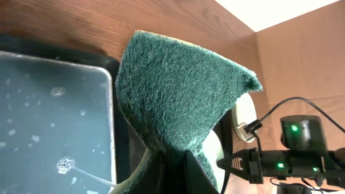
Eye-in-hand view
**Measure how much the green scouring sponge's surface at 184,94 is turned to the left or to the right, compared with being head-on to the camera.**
Right by 10°.

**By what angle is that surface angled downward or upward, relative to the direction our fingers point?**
Up by 18°.

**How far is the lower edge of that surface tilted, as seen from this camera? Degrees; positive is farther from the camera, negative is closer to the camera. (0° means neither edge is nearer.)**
8

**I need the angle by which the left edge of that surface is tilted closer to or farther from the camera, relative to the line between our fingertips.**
Closer by 7°.

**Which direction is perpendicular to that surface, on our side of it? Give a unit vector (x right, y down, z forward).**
x=0.11, y=0.15, z=-0.98

